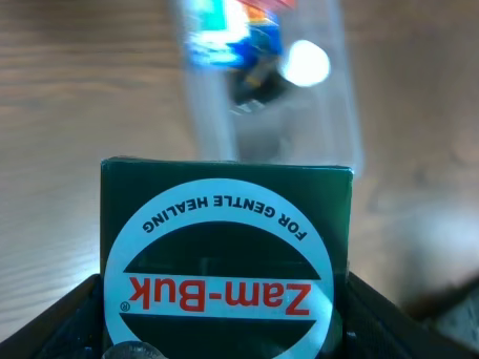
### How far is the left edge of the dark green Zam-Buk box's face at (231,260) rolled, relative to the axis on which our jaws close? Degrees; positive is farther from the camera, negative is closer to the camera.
-1

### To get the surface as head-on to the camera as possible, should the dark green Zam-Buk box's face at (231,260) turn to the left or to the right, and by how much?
Turn it left by 4°.

